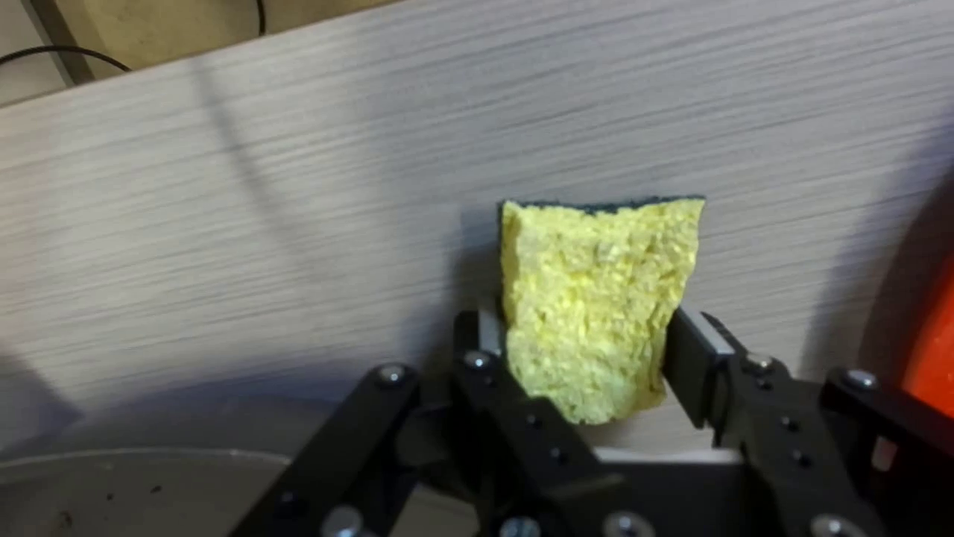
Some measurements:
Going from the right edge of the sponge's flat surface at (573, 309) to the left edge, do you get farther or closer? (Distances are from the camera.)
closer

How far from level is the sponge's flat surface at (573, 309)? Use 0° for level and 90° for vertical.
13 degrees

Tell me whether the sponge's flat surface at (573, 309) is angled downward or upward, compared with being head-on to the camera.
down

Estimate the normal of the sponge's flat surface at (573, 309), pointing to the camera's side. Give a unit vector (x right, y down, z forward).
x=0.07, y=0.28, z=-0.96

